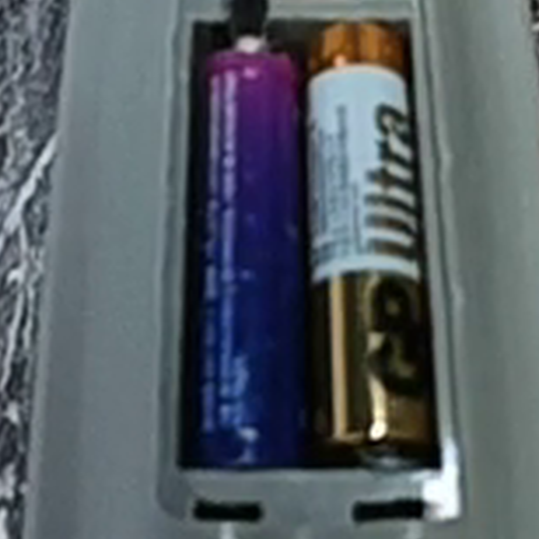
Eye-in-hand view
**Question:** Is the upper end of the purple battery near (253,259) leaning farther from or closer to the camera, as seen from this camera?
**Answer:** Farther from the camera.

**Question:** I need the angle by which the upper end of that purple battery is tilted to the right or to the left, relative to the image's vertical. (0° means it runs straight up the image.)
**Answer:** 0°.

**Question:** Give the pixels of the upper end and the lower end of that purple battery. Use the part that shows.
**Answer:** (254,50) and (254,467)

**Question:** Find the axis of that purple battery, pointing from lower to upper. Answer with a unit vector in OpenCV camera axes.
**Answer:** x=0.00, y=-0.91, z=0.42

